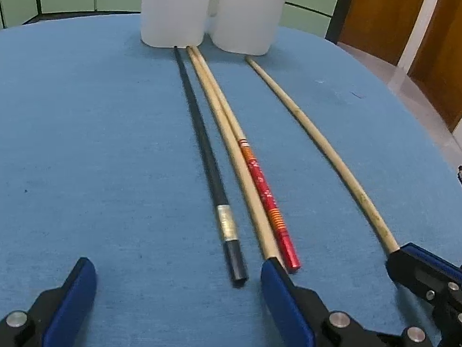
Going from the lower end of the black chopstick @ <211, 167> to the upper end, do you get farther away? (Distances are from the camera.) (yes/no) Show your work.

Ends: upper <175, 49>; lower <242, 287>
Axis, lower to upper (right, down, forward): (-0.24, -0.74, 0.63)
Result: Yes.

